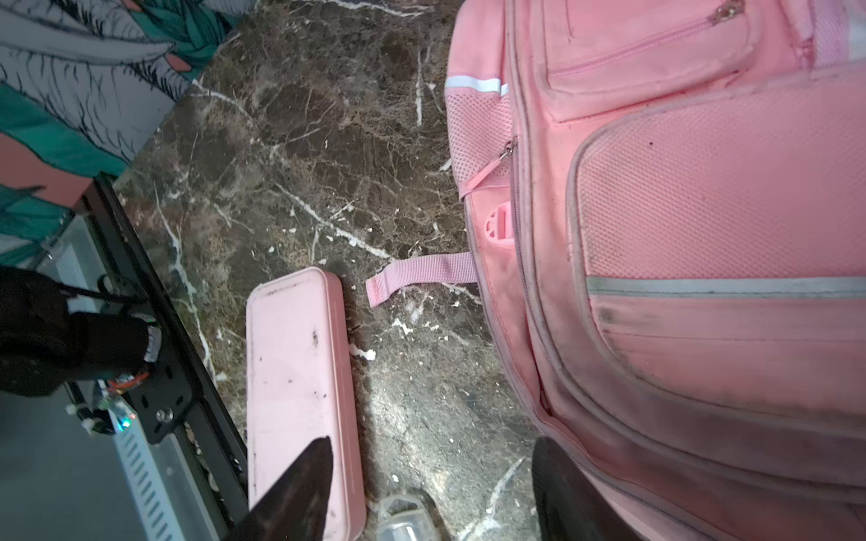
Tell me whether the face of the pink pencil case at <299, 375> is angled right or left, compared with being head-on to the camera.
left
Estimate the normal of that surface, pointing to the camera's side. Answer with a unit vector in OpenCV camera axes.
(-0.29, -0.26, -0.92)
